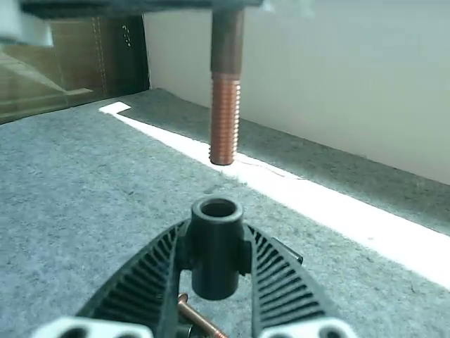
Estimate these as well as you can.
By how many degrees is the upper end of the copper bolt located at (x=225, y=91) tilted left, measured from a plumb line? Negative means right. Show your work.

Ends: upper (x=229, y=8); lower (x=221, y=164)
Axis, lower to upper (right, down, forward): (0.05, -0.94, -0.35)
Up: (0.01, -0.87, -0.50)
Result: -3

